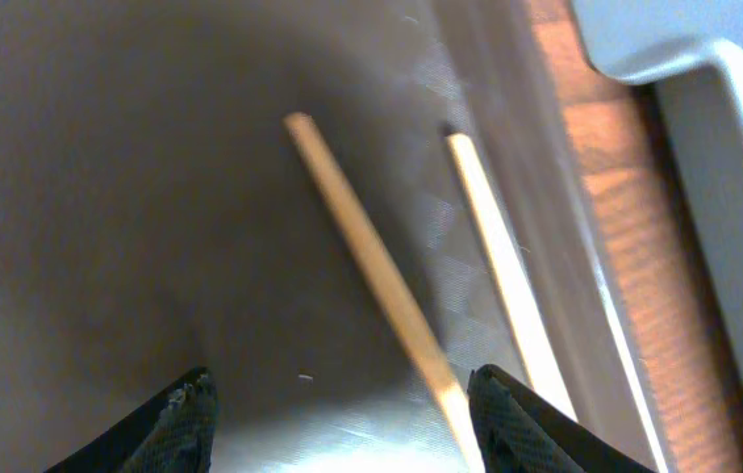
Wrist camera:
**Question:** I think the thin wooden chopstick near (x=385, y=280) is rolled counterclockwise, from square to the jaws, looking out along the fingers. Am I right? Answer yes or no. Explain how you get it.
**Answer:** Ends: upper (x=293, y=112); lower (x=489, y=468)
Axis, lower to upper (right, down, forward): (-0.47, -0.87, -0.13)
Fingers: (-0.05, -0.44, 0.90)
Result: Yes.

